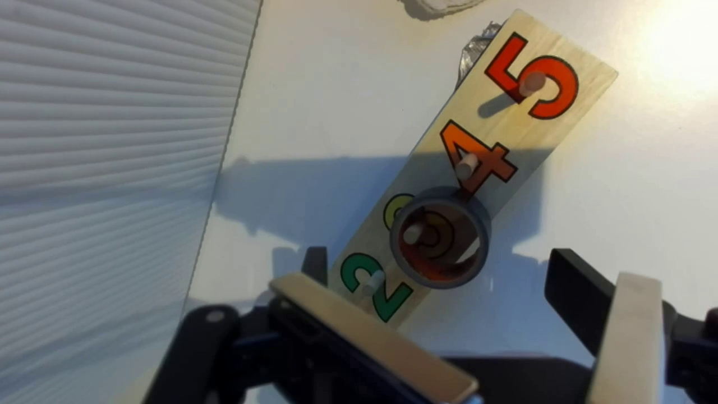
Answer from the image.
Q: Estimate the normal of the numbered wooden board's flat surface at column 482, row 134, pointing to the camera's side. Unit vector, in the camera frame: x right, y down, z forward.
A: x=-0.35, y=0.19, z=-0.92
